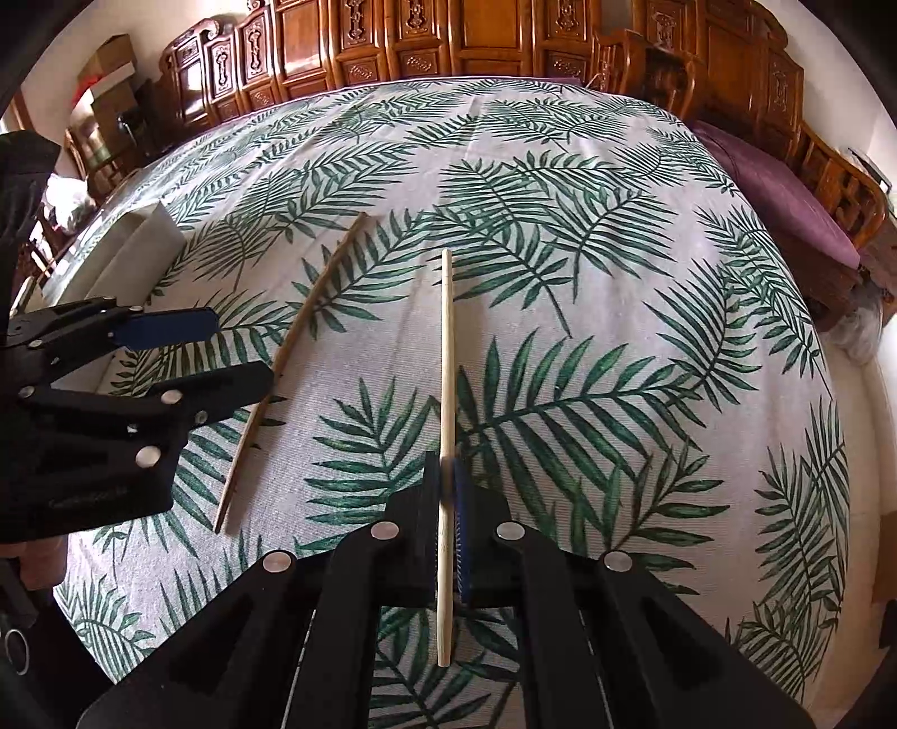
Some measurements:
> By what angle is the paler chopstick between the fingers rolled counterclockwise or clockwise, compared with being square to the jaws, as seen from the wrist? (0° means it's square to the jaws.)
0 degrees.
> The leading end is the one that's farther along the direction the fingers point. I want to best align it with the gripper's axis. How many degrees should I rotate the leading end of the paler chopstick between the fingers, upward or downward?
Turn it down by 47 degrees.
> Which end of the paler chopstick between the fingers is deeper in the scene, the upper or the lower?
Upper.
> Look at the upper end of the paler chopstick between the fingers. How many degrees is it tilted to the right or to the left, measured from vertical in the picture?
0 degrees.
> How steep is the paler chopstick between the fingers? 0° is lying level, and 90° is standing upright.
0 degrees.
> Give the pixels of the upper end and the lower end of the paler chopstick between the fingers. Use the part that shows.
(448, 249) and (445, 667)
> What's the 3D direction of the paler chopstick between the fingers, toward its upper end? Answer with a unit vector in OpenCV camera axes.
(0.00, -0.86, 0.50)
